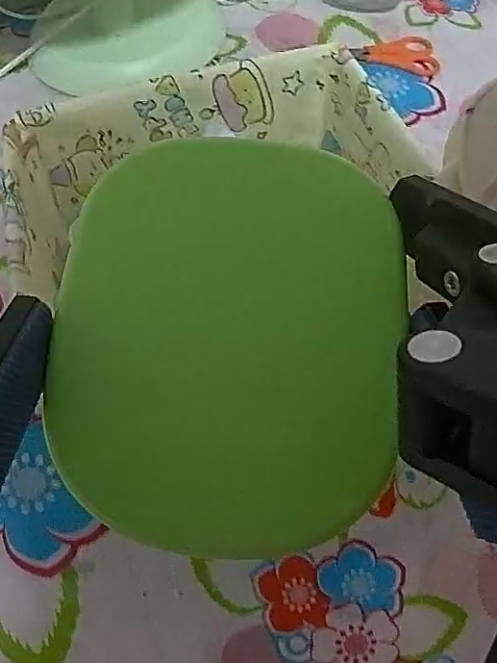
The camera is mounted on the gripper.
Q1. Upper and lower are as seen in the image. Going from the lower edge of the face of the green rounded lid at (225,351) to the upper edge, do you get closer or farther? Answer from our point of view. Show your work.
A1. Normal (right, down, forward): (0.02, -0.23, -0.97)
Result: Farther.

